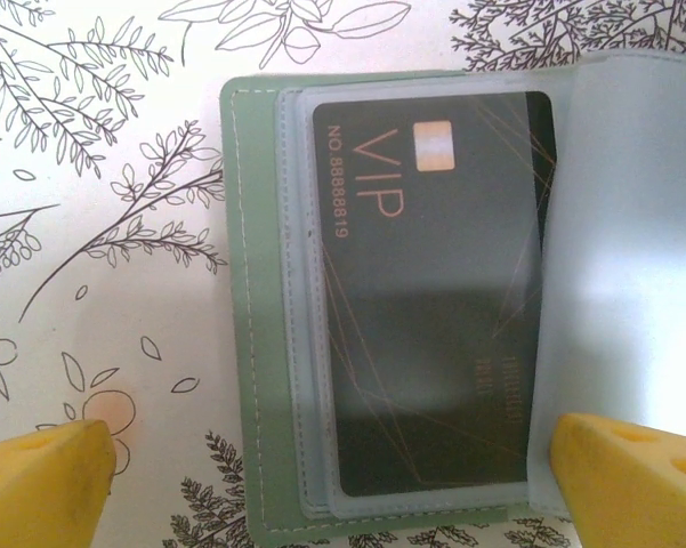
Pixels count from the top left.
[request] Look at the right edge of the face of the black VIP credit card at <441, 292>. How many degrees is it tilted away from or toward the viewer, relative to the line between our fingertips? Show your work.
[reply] Normal (right, down, forward): (0.03, -0.05, -1.00)
Line between the fingertips: (1.00, -0.02, 0.03)
Result: 0°
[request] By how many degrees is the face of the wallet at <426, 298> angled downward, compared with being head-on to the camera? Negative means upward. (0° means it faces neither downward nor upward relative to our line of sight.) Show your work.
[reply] Normal (right, down, forward): (0.01, -0.05, -1.00)
Result: 0
